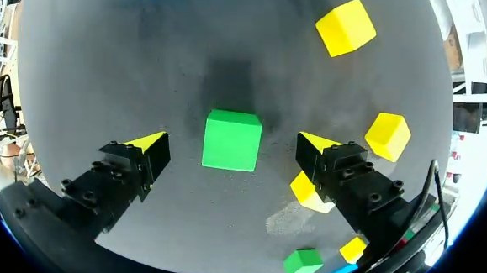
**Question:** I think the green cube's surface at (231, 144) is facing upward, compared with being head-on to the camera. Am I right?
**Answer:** no

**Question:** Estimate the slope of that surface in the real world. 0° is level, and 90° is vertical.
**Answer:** 3°

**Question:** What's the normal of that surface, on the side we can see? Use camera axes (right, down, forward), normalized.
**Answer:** (0.03, 0.33, -0.94)

